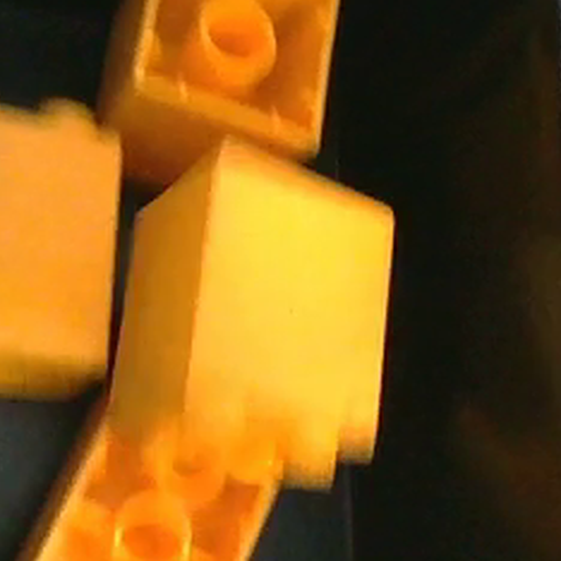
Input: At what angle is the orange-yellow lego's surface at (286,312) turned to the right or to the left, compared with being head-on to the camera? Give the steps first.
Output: Normal (right, down, forward): [0.40, -0.21, -0.89]
Result: 24° right
